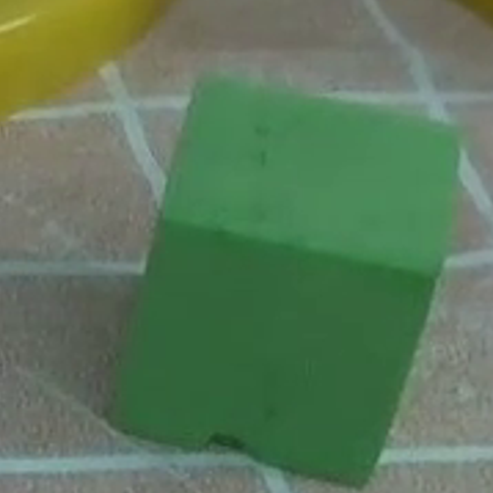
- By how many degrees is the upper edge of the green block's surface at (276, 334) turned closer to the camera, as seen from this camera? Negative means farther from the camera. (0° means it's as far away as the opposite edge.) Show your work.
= Normal (right, down, forward): x=-0.08, y=0.53, z=-0.85
Result: 34
